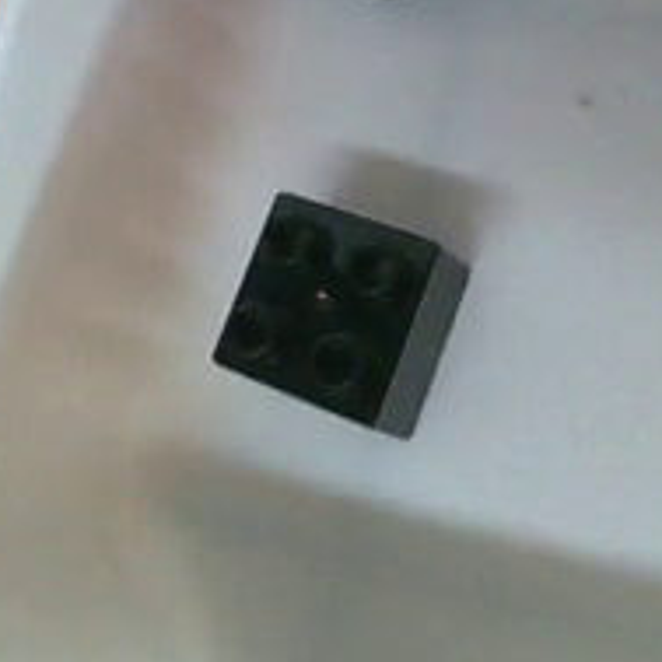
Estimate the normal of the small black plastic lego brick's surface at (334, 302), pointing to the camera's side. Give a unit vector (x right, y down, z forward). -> x=-0.27, y=-0.15, z=-0.95
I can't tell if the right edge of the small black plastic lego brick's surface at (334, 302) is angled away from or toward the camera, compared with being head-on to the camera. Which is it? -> toward the camera
